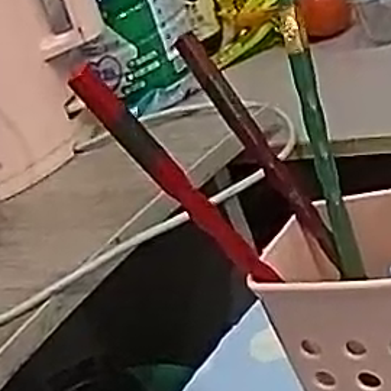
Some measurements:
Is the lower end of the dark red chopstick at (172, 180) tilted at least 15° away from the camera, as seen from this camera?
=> yes
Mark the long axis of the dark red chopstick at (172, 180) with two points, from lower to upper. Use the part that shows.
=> (273, 286) and (75, 70)
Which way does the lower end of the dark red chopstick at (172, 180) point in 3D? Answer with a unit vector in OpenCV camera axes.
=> (0.64, 0.65, 0.41)
